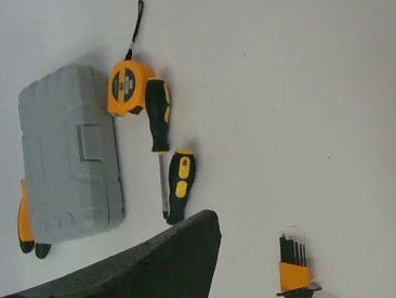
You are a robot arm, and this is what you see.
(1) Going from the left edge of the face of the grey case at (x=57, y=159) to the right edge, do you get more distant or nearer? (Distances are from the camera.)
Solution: Nearer
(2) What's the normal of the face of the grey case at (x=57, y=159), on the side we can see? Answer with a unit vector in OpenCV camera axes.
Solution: (-0.69, -0.07, -0.72)
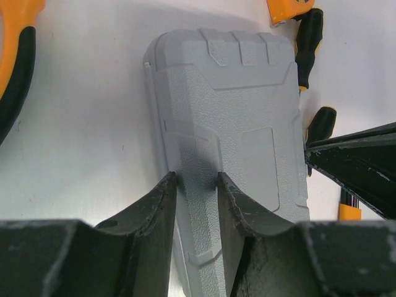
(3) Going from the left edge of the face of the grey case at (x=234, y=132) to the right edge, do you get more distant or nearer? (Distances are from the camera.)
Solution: More distant
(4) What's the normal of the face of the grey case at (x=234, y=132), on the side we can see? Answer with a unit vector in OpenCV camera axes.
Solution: (0.53, 0.06, -0.85)
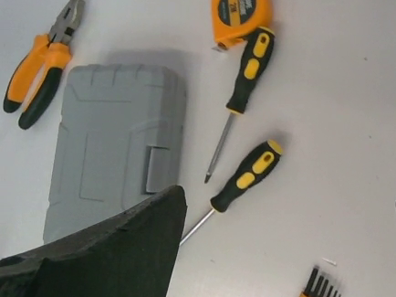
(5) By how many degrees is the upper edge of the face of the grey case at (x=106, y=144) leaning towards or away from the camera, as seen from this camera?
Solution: 10 deg away
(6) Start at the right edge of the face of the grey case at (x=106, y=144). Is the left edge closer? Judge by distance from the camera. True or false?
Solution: False
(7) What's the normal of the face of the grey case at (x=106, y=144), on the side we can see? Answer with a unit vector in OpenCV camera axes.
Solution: (-0.50, -0.12, -0.86)
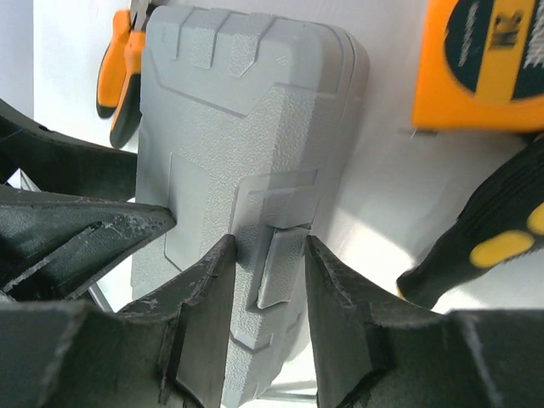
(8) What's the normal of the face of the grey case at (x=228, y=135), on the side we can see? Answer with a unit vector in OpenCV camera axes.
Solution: (-0.64, 0.20, -0.74)
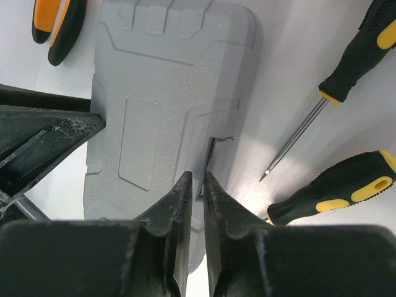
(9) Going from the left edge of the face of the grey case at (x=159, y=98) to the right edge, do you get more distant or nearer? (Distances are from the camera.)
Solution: Nearer
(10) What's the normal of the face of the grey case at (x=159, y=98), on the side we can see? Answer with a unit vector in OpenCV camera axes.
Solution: (-0.46, 0.17, -0.87)
